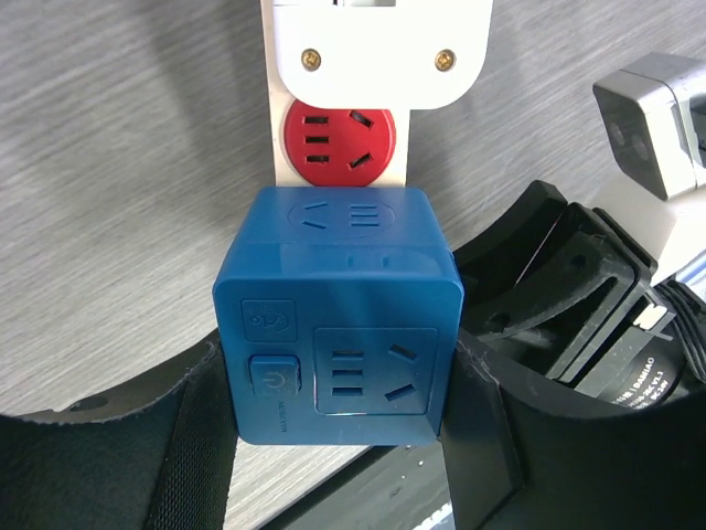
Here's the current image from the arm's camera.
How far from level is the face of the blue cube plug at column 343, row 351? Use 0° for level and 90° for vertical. 23 deg
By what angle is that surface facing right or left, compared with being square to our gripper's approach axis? right by 2 deg
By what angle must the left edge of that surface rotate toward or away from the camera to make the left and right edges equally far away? turn it away from the camera by 2 deg
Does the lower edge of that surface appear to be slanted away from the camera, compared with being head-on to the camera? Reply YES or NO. YES
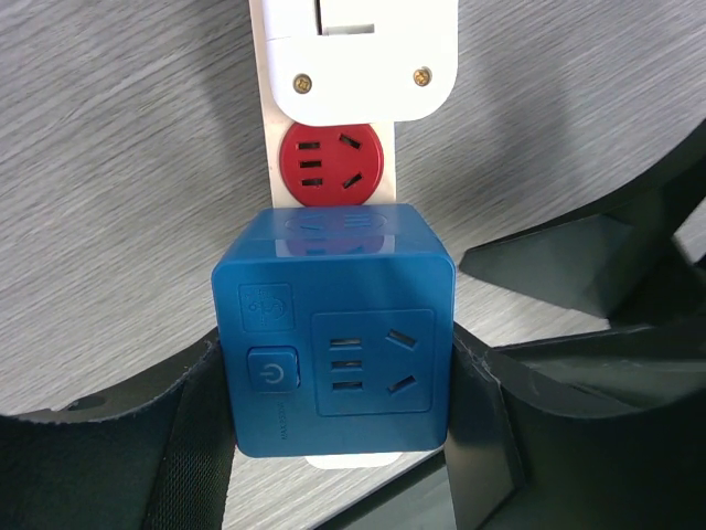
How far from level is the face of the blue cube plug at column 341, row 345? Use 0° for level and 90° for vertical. 16 deg
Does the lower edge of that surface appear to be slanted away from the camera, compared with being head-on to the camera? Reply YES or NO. YES
